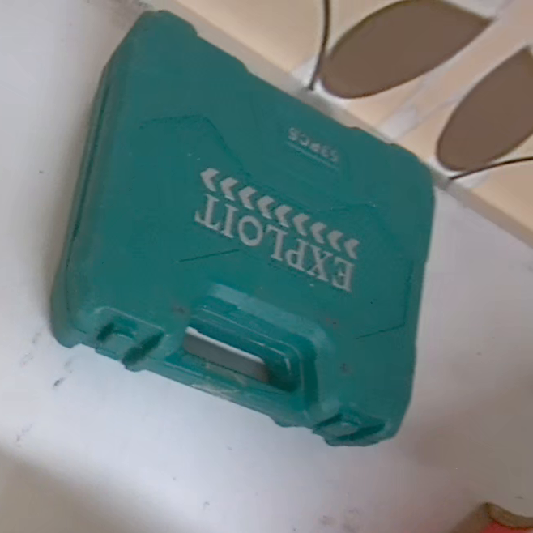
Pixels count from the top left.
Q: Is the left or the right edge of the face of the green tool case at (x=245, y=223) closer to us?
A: Left
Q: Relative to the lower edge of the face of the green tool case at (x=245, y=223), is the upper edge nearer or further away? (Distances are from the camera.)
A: Further away
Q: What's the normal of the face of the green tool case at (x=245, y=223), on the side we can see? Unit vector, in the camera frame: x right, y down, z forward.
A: (0.61, -0.37, -0.70)
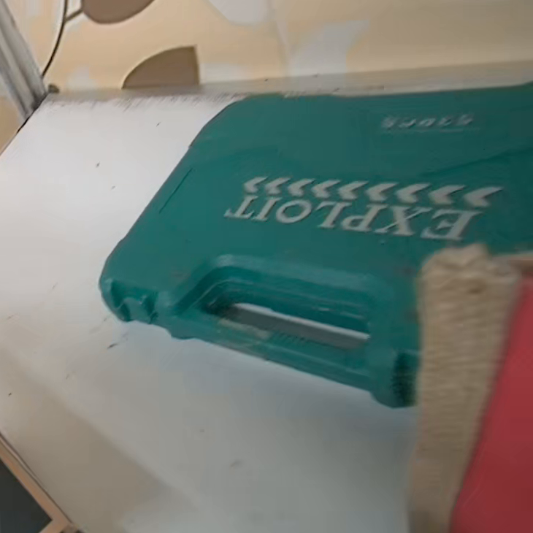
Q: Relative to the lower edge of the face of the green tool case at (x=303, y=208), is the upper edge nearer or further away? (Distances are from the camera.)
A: Further away
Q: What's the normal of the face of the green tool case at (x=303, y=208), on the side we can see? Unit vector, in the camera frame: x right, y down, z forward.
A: (-0.17, -0.62, -0.77)
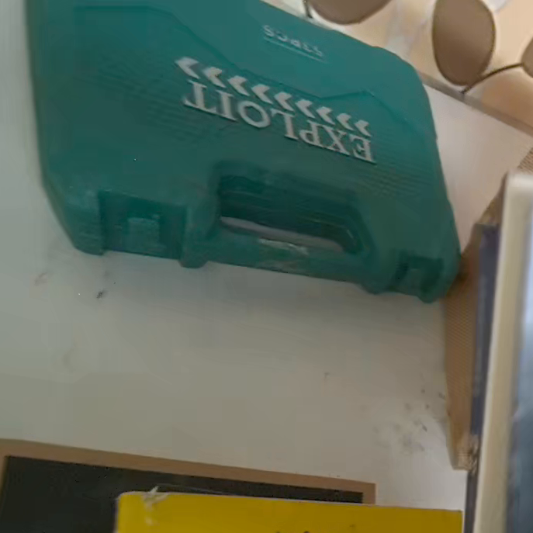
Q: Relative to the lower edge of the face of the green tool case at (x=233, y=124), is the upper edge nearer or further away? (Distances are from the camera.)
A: Further away
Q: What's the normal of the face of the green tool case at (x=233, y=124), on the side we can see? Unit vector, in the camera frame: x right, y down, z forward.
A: (0.21, -0.53, -0.82)
